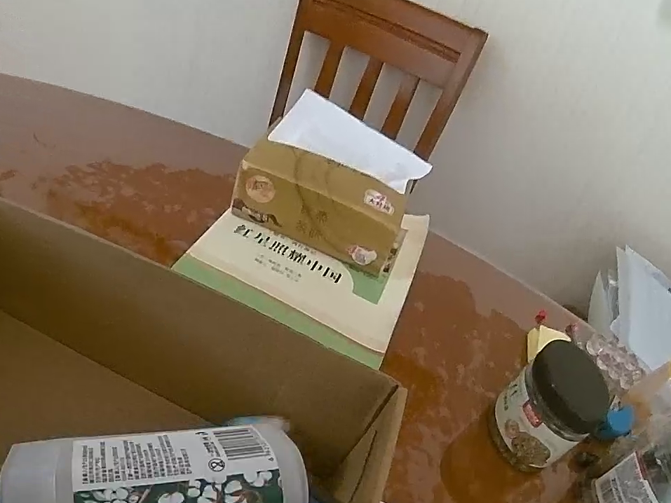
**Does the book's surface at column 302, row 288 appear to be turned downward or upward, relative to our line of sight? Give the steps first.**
Normal (right, down, forward): x=0.29, y=-0.73, z=-0.62
Result: upward

